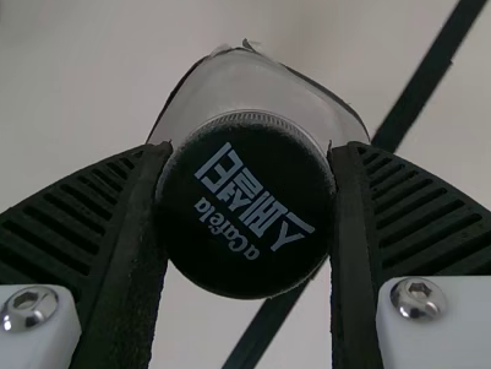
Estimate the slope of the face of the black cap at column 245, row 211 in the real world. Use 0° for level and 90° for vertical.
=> 19°
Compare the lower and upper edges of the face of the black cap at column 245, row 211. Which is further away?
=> The lower edge
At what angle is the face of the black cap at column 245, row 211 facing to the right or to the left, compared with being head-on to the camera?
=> 4° to the left
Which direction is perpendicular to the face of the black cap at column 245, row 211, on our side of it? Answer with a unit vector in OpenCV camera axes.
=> (-0.07, 0.34, -0.94)
